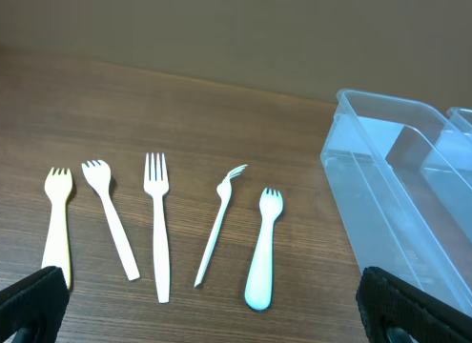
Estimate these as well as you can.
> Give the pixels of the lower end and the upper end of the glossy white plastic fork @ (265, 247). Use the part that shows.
(255, 309) and (273, 189)
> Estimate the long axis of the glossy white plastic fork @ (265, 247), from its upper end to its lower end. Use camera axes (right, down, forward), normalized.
[-0.18, 0.57, -0.80]
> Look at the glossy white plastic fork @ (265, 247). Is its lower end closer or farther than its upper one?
Closer
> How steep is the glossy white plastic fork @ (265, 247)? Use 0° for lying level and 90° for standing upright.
1 degree
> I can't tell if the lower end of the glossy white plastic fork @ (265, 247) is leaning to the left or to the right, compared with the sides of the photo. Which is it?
To the left
